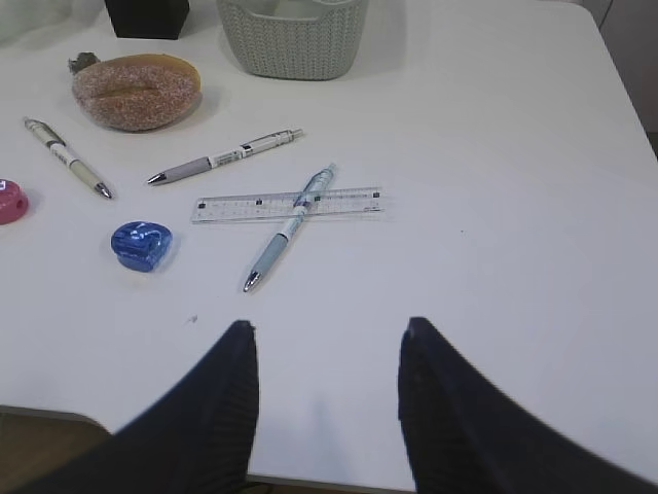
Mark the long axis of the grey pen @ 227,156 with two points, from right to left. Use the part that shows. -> 302,131 and 147,183
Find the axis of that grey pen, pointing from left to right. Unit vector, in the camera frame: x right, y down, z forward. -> (0.88, -0.38, 0.29)
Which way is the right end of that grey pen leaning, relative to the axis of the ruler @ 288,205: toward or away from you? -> away
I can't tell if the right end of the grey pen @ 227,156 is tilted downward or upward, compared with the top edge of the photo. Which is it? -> up
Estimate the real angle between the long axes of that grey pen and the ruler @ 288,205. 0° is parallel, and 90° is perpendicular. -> 25°
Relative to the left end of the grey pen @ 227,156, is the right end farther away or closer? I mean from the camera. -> farther away
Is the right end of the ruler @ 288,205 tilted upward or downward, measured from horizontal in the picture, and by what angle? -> 4° up
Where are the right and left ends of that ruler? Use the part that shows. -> 382,199 and 190,211
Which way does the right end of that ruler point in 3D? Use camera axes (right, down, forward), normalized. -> (1.00, -0.07, 0.02)
